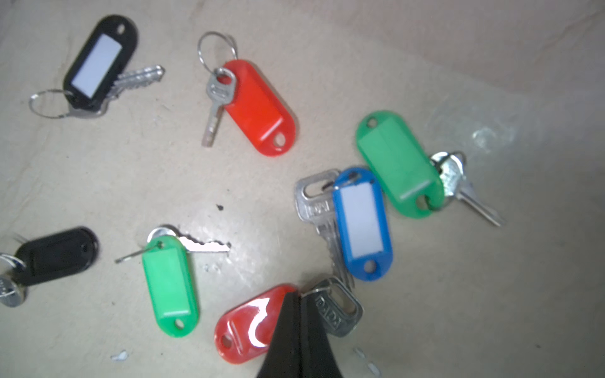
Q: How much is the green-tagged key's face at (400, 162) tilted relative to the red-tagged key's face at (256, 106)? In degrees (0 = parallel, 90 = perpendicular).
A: 4 deg
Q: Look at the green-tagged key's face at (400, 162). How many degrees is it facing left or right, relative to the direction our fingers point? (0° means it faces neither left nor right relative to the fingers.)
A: left by 12 deg
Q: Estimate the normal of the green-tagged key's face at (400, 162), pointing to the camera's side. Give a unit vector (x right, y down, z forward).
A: (-0.17, 0.00, -0.99)
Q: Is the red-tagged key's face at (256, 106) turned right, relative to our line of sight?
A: no
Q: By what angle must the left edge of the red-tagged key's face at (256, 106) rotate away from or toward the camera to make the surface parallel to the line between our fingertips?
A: turn it toward the camera by 7 deg
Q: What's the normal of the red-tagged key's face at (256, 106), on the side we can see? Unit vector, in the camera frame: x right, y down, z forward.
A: (-0.12, 0.04, -0.99)
